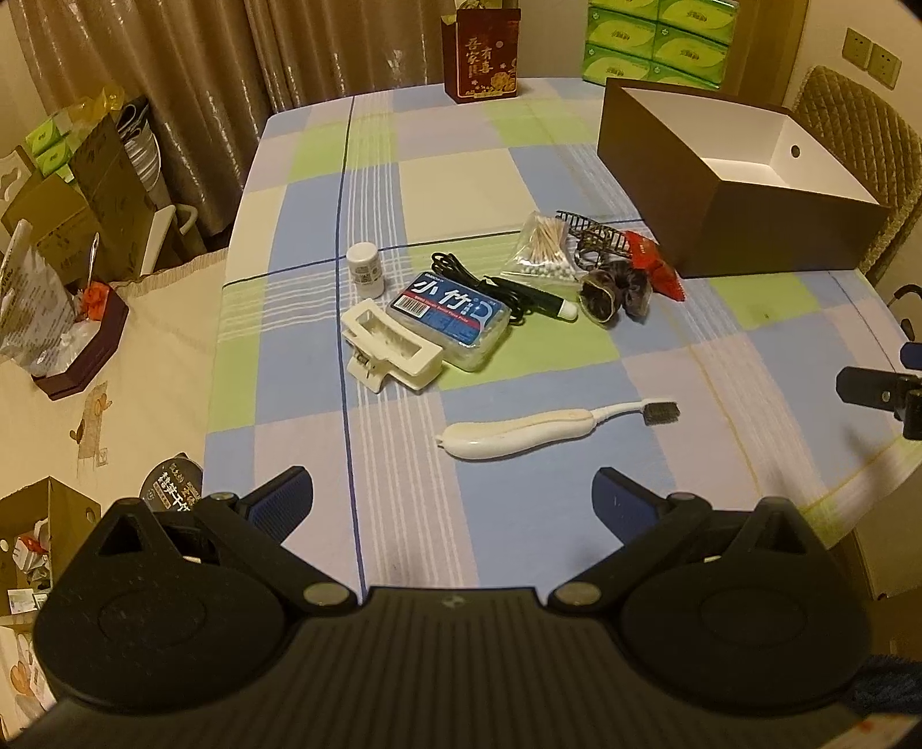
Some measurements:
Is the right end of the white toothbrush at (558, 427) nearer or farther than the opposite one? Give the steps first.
Ends: right (678, 398); left (437, 451)
Axis, left to right (right, down, forward): x=0.98, y=-0.17, z=0.14
Result: Farther
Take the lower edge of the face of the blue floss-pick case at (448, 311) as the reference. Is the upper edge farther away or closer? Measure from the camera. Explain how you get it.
Normal (right, down, forward): x=-0.04, y=-0.54, z=-0.84
Result: Farther away
